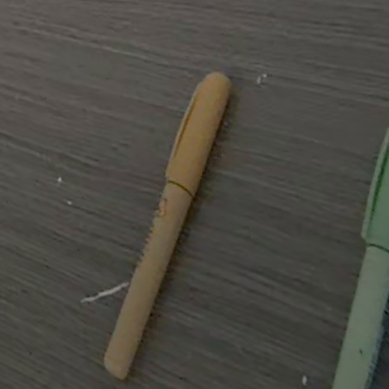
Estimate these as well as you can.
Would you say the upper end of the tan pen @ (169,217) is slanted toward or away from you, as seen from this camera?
Away from me.

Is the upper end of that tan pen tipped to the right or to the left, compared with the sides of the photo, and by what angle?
19° to the right.

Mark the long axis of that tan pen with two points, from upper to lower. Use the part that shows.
(219,72) and (114,376)

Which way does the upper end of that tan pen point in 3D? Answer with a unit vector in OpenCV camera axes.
[0.39, -0.87, 0.30]

